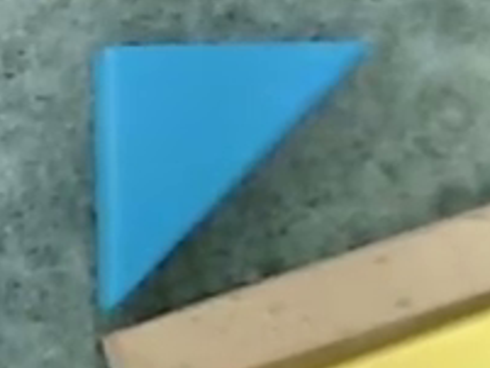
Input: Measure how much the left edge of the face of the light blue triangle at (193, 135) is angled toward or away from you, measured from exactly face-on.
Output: 11 degrees toward
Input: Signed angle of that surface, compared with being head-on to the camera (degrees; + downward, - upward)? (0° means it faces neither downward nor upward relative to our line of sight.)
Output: -8
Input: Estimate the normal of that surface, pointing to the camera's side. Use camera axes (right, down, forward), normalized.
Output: (0.23, -0.10, -0.97)
